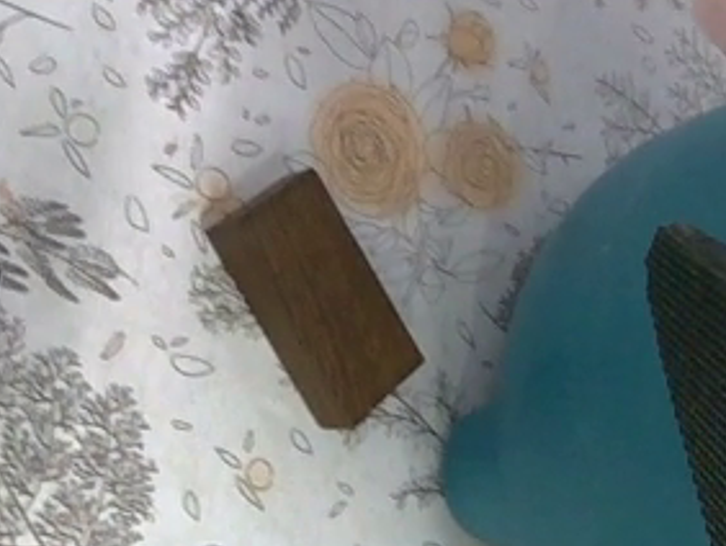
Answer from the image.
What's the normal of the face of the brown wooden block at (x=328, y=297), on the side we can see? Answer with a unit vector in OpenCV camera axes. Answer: (0.56, -0.09, -0.82)
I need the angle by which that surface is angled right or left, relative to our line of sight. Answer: Right by 32°
